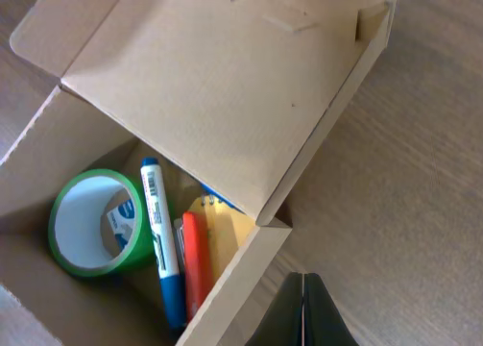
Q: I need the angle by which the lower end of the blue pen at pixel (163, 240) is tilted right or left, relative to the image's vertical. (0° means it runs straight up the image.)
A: 10 degrees right
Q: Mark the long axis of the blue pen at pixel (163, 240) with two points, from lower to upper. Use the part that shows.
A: (180, 328) and (148, 157)
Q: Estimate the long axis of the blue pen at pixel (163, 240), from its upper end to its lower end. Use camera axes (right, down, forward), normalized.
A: x=0.22, y=0.95, z=-0.21
